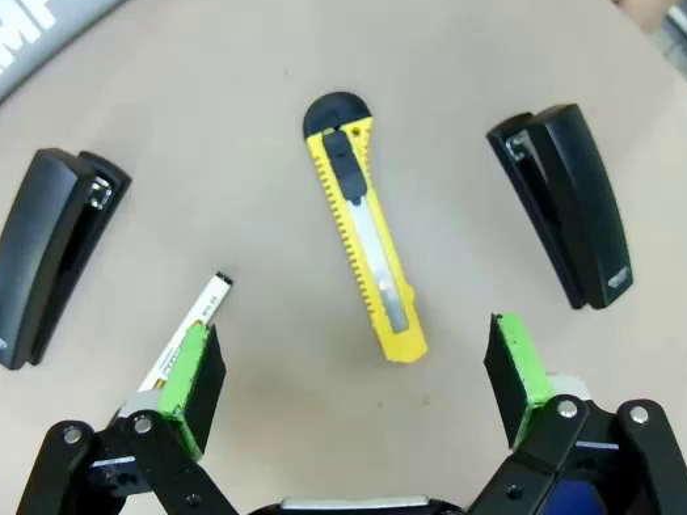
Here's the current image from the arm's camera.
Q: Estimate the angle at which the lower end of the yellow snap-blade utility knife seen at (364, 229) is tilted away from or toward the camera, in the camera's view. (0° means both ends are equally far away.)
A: 3° away from the camera
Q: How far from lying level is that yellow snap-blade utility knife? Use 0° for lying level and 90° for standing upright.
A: 2°
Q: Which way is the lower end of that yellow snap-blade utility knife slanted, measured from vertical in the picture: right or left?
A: Right
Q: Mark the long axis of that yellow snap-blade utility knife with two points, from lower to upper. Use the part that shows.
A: (407, 363) and (320, 96)
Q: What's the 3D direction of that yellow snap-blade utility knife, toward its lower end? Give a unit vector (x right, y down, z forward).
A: x=0.31, y=0.95, z=0.09
